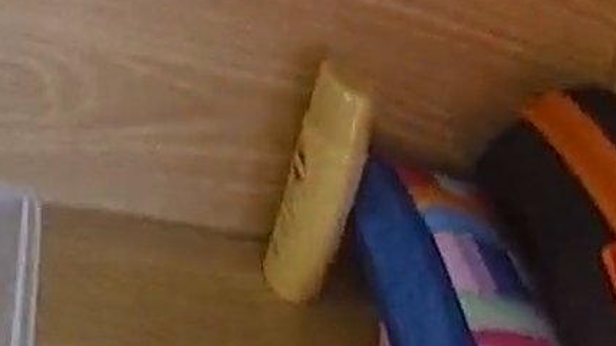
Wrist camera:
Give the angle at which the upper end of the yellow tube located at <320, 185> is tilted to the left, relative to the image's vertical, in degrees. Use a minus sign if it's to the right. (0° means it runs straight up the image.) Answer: -17
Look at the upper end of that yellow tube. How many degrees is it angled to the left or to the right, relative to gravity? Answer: 0 degrees.
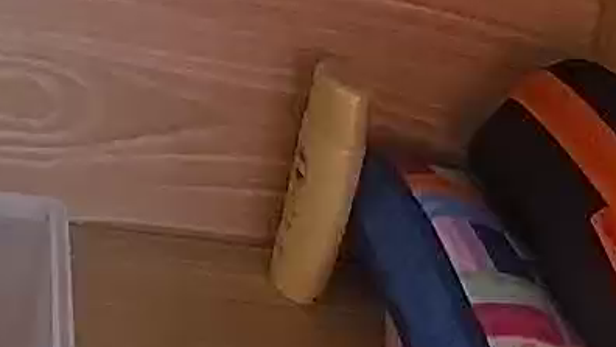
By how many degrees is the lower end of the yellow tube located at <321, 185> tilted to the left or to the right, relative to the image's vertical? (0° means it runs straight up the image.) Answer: To the left by 13 degrees.
